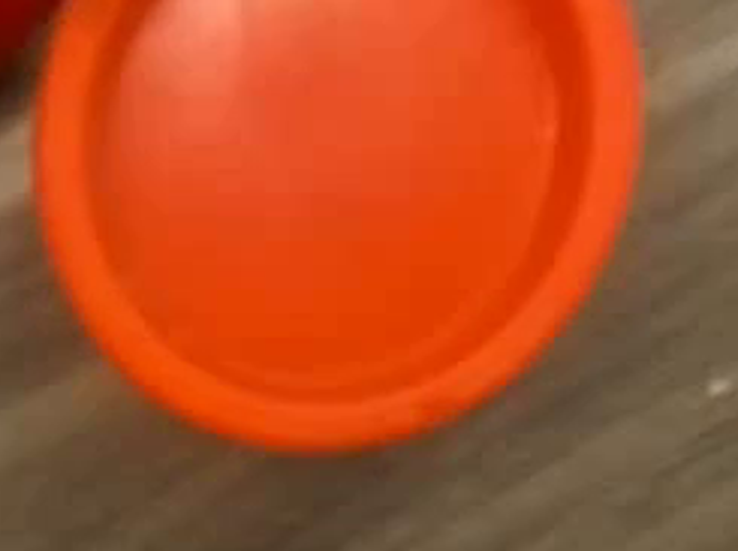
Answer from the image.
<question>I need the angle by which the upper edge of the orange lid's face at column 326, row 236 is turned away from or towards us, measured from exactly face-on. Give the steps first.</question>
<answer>Normal (right, down, forward): x=0.19, y=-0.04, z=-0.98
Result: 3° away.</answer>
